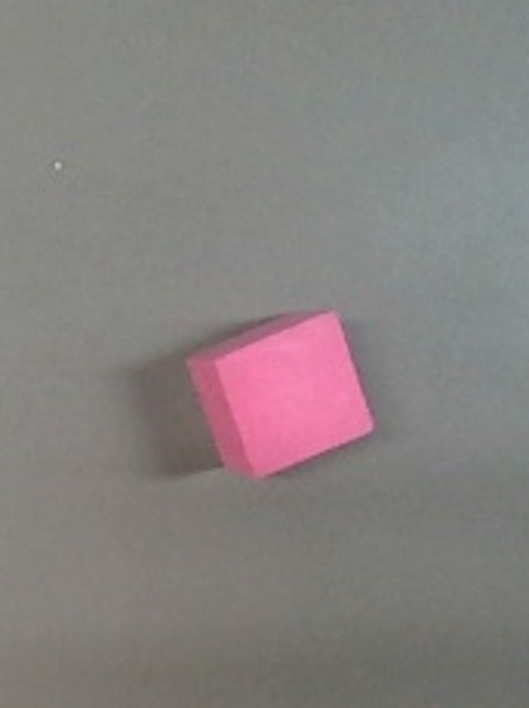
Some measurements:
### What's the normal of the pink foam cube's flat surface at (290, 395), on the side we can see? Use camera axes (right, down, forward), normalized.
[0.24, 0.01, -0.97]

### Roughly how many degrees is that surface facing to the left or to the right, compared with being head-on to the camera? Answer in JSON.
{"direction": "right", "degrees": 15}

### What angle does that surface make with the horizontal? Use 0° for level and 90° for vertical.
1 degree

